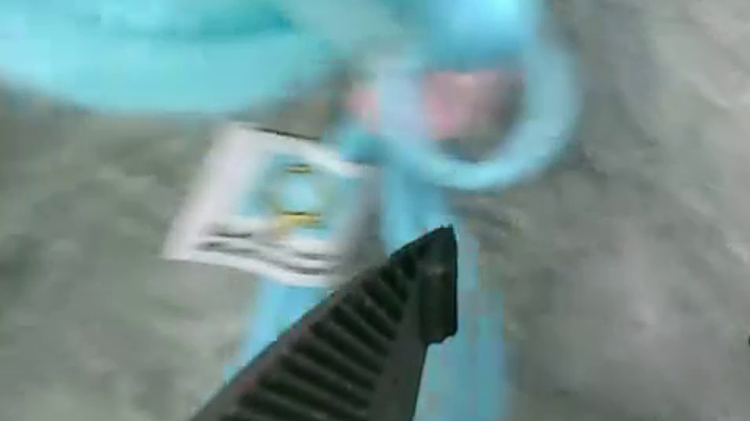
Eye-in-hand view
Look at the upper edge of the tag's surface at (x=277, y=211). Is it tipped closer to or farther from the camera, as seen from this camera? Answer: Farther from the camera.
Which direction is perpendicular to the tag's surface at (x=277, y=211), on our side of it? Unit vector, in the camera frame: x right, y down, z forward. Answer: (-0.03, -0.25, -0.97)
